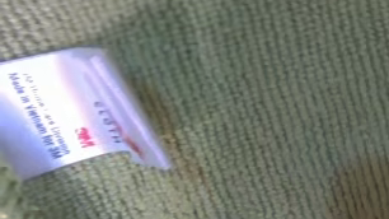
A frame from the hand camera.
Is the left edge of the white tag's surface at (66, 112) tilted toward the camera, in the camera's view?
no
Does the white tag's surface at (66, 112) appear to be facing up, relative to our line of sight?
no
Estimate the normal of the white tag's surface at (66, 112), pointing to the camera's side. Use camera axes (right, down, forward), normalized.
x=-0.30, y=0.24, z=-0.92
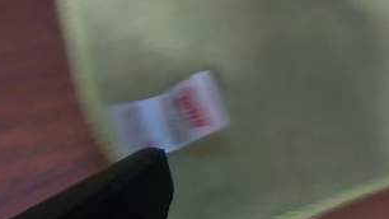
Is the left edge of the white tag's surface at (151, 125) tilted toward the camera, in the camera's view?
no
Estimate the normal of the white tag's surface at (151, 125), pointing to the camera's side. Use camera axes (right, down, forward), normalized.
x=-0.10, y=-0.12, z=-0.99
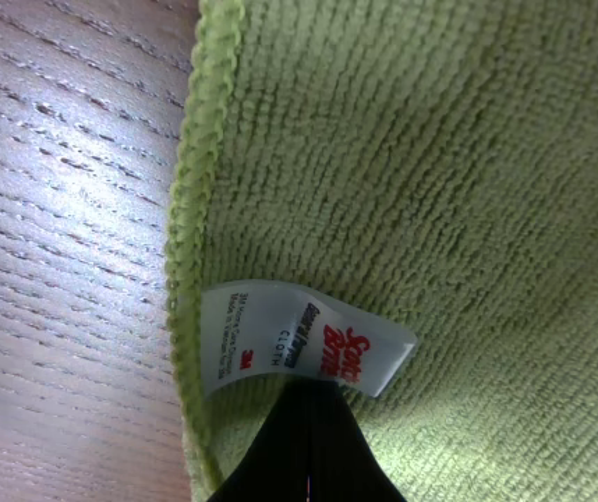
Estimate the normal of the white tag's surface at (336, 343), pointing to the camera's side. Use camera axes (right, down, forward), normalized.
x=-0.06, y=0.49, z=-0.87
